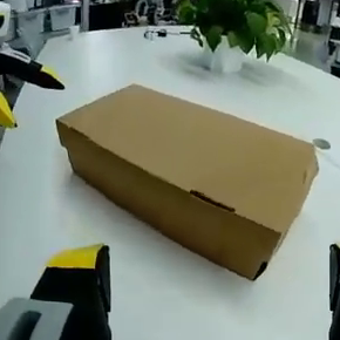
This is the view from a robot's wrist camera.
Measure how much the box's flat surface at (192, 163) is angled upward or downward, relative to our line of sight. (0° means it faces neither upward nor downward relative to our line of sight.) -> 52° upward
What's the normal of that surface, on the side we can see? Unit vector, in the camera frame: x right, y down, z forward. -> [-0.01, -0.77, -0.63]
